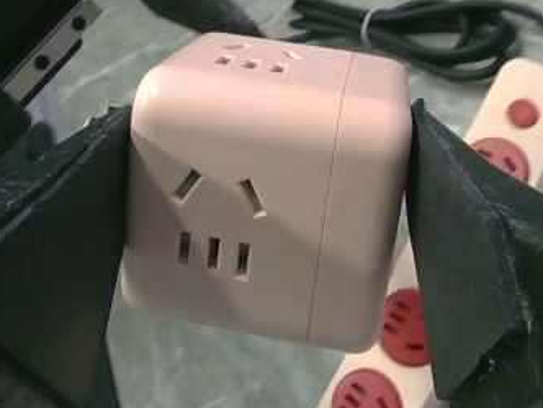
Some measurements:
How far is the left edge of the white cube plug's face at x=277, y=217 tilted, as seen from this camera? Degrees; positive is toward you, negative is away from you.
-10
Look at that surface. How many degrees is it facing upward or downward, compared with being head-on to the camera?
Downward by 26 degrees
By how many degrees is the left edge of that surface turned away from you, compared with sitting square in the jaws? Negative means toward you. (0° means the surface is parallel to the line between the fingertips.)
7
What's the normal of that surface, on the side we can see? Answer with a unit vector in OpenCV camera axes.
(-0.17, 0.42, -0.89)
